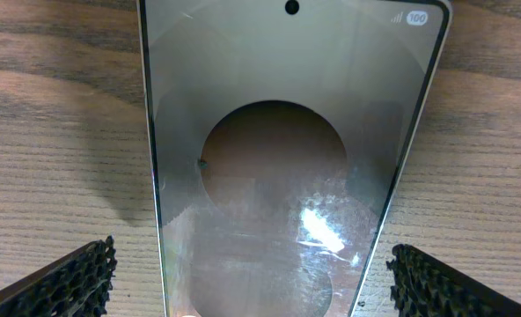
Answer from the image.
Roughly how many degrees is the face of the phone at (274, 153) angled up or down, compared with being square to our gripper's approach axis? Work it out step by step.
Normal (right, down, forward): (-0.02, 0.41, -0.91)
Fingers: (0.00, -0.44, 0.90)
Result: 2 degrees up.
